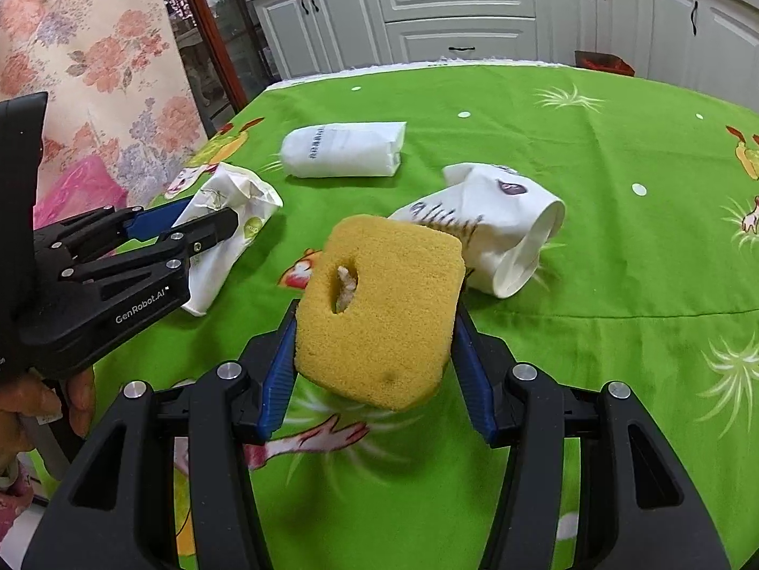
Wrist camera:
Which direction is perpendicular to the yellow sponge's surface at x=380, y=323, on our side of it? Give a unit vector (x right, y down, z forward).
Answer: (-0.09, -0.42, -0.90)
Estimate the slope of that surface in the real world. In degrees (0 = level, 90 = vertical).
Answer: 11°.
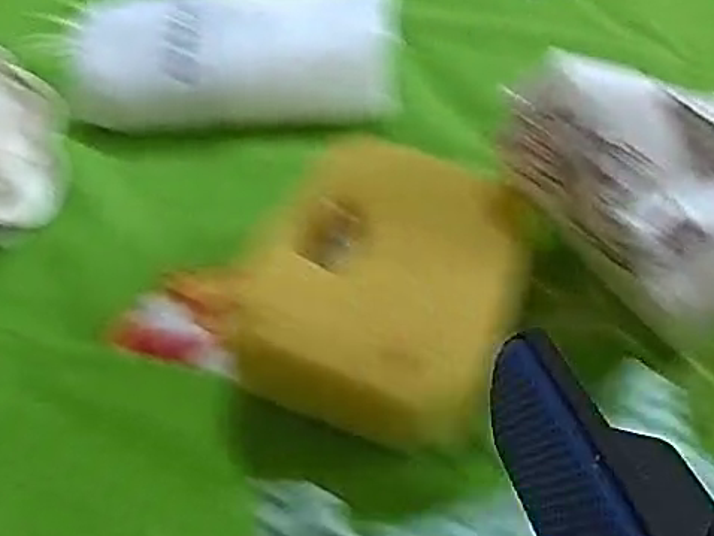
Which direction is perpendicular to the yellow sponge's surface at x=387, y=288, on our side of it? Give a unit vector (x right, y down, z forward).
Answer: (0.07, -0.64, -0.76)
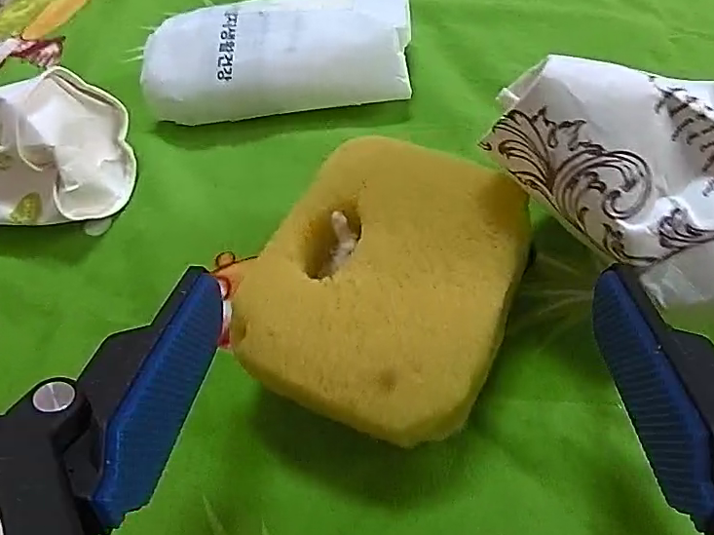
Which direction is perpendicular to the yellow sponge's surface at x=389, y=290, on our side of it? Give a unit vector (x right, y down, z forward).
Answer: (-0.12, -0.48, -0.87)
